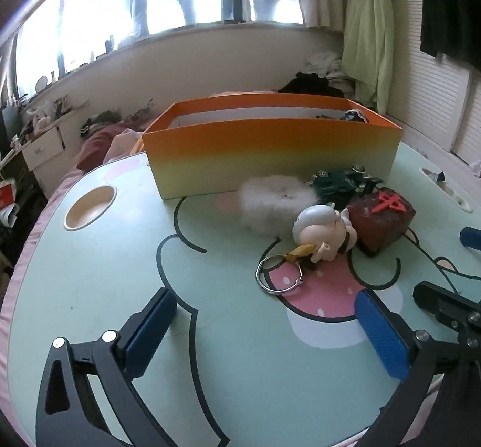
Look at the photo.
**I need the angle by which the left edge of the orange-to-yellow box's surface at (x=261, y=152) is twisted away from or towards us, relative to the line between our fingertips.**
Towards us by 9°

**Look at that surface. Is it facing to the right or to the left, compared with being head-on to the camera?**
To the right

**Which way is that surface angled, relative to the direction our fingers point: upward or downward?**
Downward

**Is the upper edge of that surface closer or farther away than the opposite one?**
Closer

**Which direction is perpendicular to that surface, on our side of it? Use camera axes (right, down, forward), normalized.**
x=0.09, y=0.70, z=-0.71

